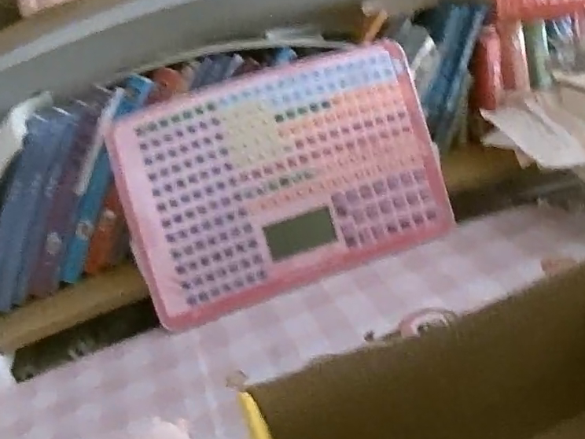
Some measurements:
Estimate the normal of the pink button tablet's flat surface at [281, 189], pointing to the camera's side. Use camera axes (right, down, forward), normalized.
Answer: (0.10, -0.07, -0.99)
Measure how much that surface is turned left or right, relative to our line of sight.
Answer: right by 5°
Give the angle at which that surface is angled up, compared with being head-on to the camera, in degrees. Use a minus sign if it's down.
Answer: 7
